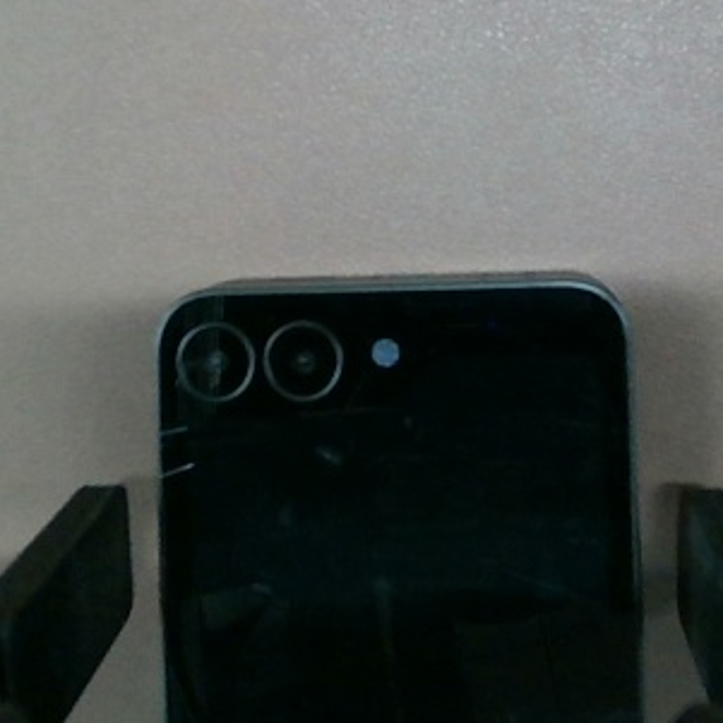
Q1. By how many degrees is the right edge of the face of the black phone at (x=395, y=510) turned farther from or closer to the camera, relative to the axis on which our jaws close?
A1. closer by 1°

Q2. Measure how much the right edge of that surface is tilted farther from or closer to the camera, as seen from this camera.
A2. closer by 5°

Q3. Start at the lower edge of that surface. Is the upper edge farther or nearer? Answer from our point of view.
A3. nearer

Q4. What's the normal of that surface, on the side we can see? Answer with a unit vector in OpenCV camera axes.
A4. (-0.13, 0.19, -0.97)

